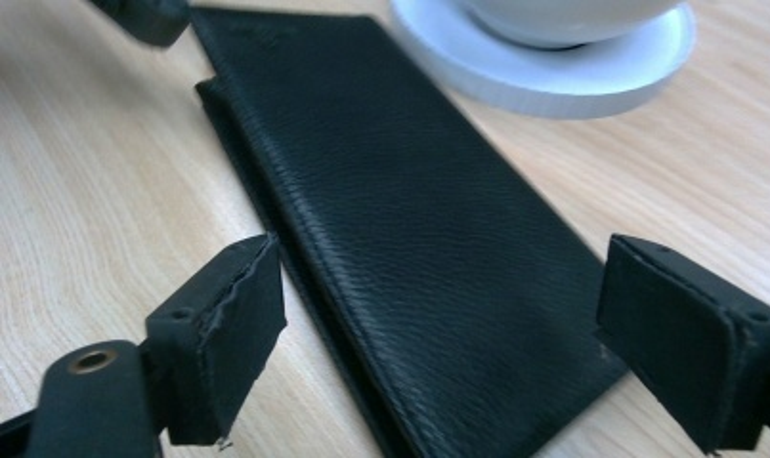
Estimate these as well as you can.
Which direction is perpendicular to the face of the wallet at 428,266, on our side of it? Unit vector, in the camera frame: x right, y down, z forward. [0.11, -0.54, -0.83]
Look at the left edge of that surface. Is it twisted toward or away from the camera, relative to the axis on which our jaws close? Toward
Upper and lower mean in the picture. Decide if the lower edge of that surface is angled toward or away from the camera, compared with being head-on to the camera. Toward
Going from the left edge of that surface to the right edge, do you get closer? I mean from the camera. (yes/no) No
